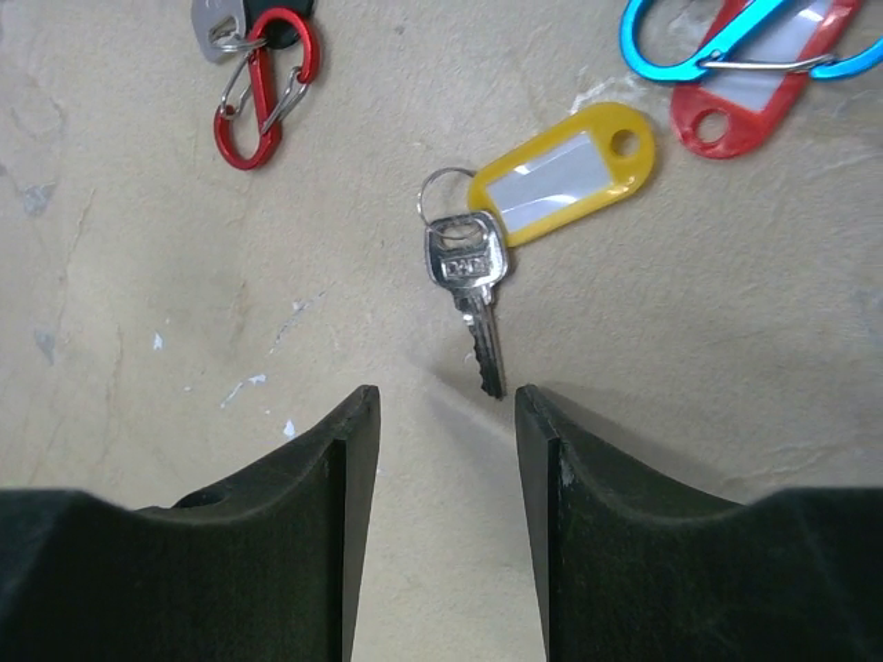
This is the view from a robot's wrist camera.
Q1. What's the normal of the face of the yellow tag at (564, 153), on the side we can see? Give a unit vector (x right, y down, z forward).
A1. [-0.47, 0.29, -0.83]

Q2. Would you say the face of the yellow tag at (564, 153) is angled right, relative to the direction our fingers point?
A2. no

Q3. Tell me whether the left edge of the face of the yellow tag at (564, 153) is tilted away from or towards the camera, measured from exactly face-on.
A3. away from the camera

